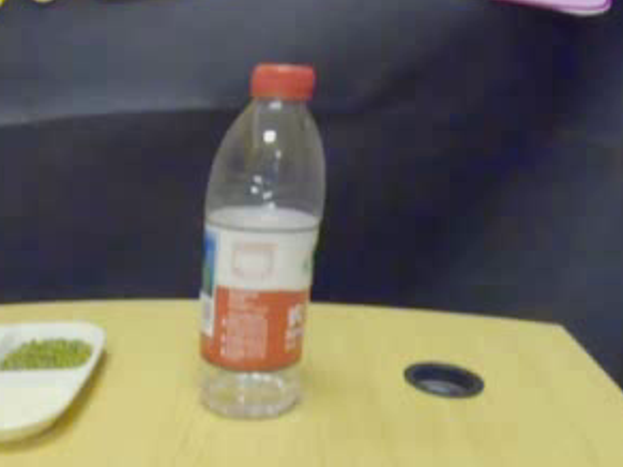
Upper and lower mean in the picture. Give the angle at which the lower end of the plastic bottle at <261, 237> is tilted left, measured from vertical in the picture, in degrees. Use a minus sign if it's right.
6
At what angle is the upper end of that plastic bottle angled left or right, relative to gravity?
0 deg.
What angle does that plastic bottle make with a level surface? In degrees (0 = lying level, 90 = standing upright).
85 deg.
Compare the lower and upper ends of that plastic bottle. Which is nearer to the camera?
The upper end.
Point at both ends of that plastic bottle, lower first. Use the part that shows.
<249, 416> and <284, 64>
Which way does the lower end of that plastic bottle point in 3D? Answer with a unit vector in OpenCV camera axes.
[-0.09, 0.99, 0.13]
